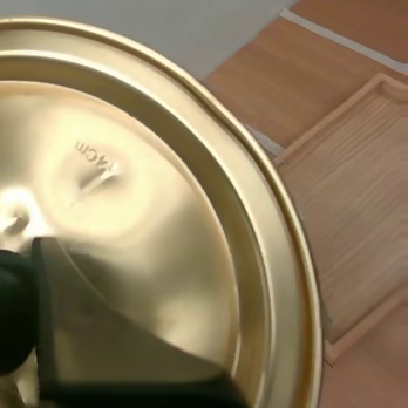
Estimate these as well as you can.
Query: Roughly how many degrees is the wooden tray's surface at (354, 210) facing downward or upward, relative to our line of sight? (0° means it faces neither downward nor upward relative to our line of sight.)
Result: up by 24°
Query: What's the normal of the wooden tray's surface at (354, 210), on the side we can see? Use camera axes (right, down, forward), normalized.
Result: [-0.07, -0.41, -0.91]
